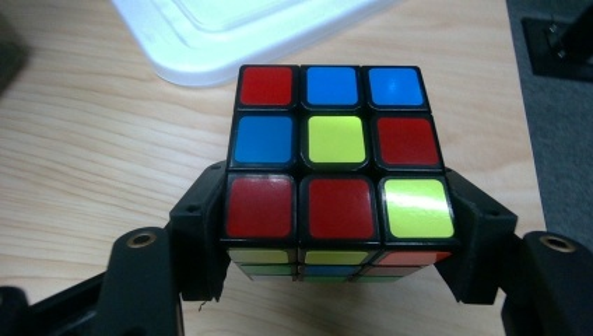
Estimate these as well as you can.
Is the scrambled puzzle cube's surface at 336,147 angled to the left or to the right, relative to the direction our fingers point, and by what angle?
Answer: 0°
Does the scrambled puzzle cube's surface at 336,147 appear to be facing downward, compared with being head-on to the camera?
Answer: No
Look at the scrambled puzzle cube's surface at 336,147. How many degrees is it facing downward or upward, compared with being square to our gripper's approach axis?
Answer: Upward by 44°
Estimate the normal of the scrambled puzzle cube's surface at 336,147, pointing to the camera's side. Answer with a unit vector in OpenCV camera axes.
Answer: (0.00, -0.44, -0.90)
